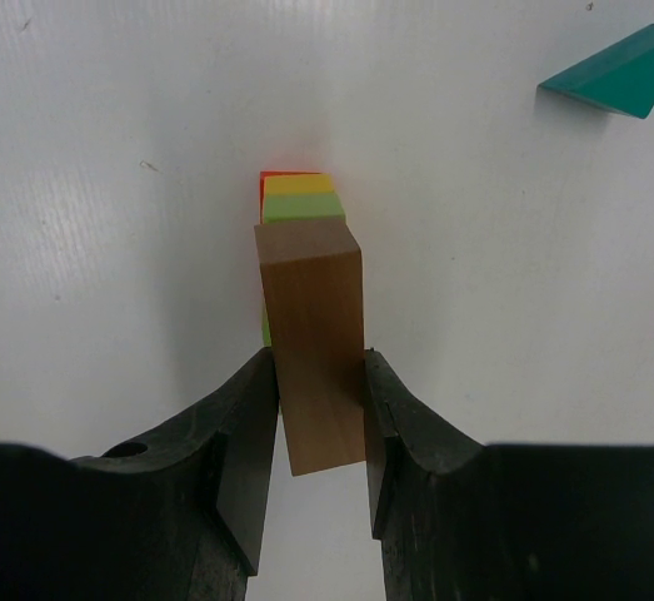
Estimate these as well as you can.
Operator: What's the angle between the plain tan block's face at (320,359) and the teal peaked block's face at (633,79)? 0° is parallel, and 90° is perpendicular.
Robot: 4 degrees.
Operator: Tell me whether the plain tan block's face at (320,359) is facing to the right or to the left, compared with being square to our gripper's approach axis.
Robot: To the right.
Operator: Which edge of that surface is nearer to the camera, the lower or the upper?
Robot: The upper edge.
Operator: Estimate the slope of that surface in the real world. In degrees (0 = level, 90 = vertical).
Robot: 2 degrees.
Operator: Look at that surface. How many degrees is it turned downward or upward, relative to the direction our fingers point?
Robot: Upward by 20 degrees.
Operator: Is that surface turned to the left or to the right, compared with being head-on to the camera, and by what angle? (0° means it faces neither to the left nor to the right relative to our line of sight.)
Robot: To the right by 8 degrees.
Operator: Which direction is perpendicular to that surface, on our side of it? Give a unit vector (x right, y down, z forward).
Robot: (0.12, 0.50, -0.86)
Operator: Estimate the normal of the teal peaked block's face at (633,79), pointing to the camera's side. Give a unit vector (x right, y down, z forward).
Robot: (0.06, 0.46, -0.89)
